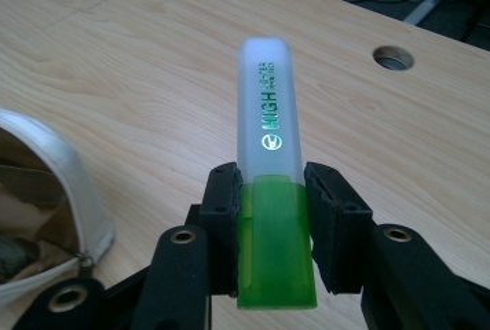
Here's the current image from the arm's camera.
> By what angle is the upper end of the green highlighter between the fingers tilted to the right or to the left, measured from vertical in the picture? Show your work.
Ends: upper (263, 37); lower (279, 308)
Result: 3° to the left
